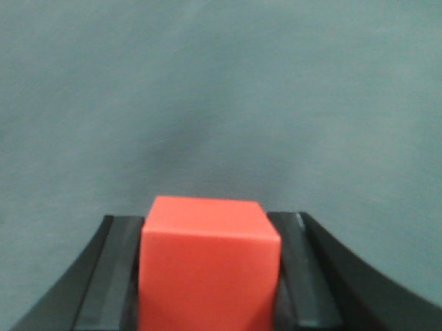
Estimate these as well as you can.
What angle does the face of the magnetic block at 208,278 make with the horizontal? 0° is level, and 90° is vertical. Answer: 34 degrees
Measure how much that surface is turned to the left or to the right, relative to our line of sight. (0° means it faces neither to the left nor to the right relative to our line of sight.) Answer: Left by 2 degrees
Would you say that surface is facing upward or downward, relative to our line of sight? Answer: Down
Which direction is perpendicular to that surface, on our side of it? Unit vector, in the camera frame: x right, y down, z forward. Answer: (0.01, 0.23, -0.97)
